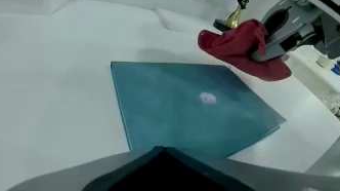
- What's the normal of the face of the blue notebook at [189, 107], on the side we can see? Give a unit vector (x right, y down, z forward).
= [0.30, -0.72, -0.62]
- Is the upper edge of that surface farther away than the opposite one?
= Yes.
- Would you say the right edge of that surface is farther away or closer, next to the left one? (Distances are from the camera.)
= Farther away.
